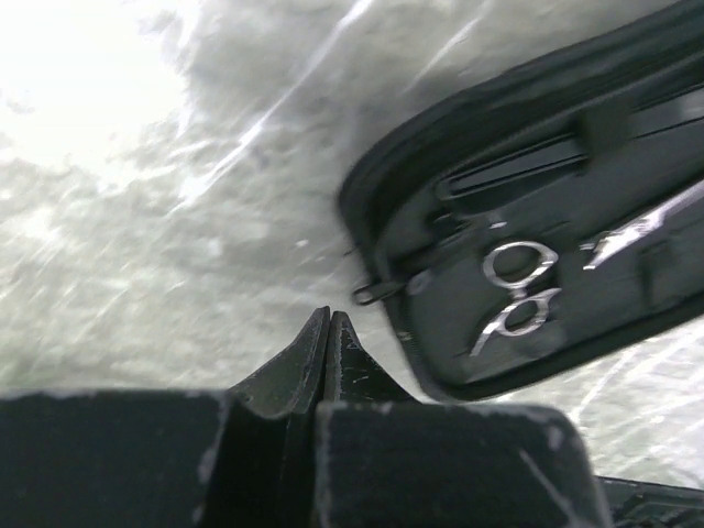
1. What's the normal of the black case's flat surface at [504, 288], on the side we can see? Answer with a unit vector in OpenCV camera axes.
x=0.19, y=0.58, z=-0.79
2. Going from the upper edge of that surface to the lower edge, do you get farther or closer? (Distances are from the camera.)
farther
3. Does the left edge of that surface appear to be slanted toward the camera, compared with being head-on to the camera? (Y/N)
Y
